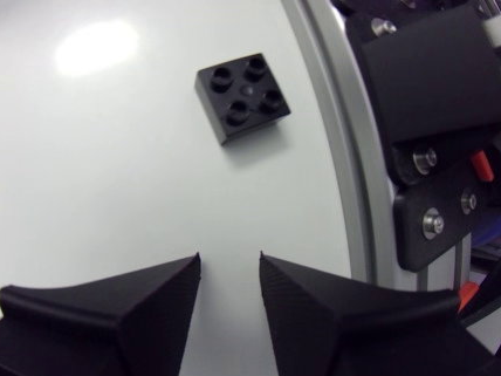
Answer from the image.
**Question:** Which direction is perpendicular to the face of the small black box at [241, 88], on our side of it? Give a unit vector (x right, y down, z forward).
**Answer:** (0.23, -0.02, -0.97)

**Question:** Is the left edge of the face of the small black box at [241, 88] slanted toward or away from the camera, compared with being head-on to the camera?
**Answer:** toward the camera

